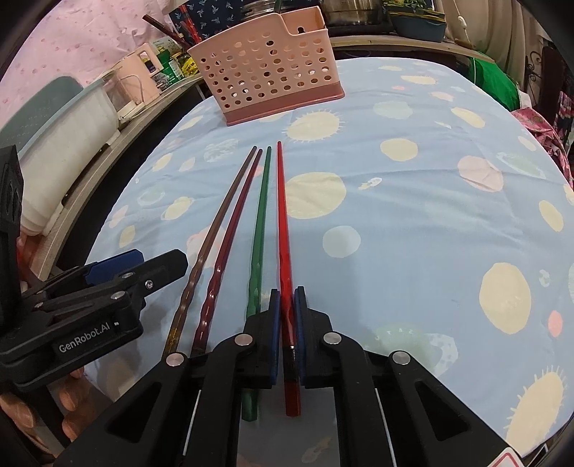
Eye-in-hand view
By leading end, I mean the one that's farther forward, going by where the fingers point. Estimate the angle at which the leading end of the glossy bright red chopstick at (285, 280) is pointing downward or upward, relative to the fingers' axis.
39° up
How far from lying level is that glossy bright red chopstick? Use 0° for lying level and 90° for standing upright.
2°
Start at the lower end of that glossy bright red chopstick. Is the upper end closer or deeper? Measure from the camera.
deeper
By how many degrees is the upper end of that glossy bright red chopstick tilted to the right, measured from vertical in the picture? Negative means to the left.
-3
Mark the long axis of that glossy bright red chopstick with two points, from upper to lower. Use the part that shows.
(279, 141) and (293, 416)
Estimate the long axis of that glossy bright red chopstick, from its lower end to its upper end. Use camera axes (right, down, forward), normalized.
x=-0.05, y=-0.78, z=0.62
